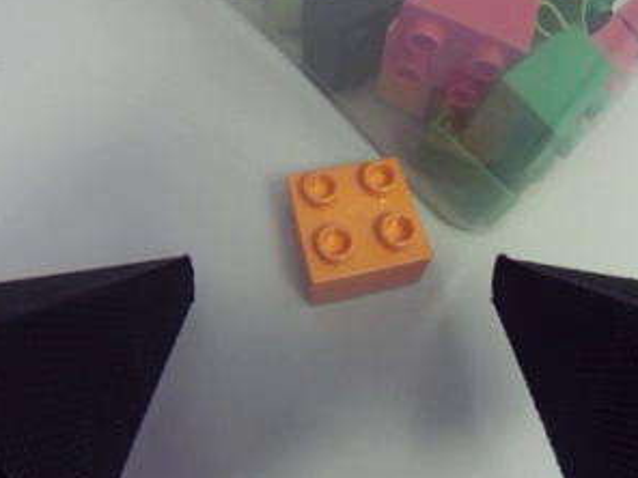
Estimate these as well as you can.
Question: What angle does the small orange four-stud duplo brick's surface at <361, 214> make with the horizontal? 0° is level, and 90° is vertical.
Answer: 3°

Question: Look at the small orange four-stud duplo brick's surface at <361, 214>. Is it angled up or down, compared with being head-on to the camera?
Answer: up

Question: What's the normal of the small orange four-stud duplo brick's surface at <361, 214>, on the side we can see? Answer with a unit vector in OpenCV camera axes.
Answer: (0.00, -0.38, -0.93)

